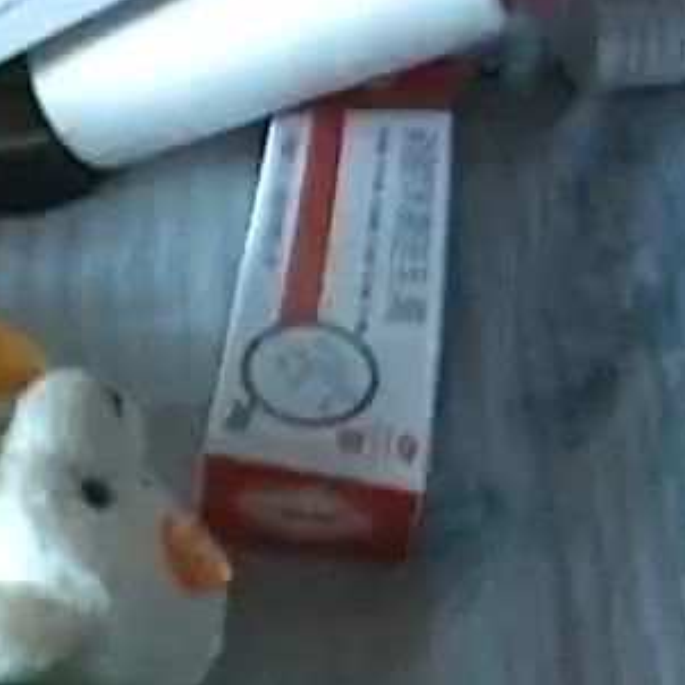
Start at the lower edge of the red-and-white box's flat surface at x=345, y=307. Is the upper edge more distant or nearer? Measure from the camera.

More distant.

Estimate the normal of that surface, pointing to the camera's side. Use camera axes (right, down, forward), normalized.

(0.11, -0.66, -0.74)

